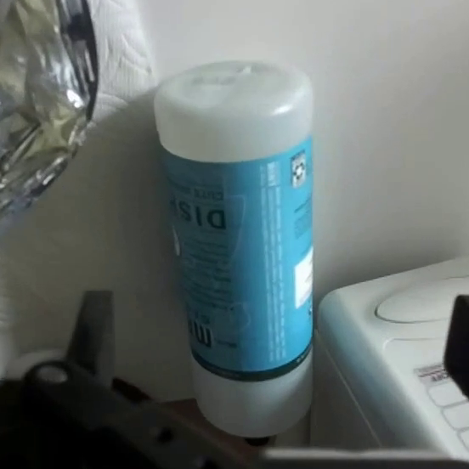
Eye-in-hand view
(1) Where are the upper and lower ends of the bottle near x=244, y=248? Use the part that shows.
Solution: x=232, y=61 and x=257, y=436
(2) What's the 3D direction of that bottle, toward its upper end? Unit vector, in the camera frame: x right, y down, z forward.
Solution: x=-0.06, y=-0.86, z=-0.51
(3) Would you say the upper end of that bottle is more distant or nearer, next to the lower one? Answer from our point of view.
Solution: nearer
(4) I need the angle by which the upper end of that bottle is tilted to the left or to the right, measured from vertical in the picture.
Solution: to the left by 4°
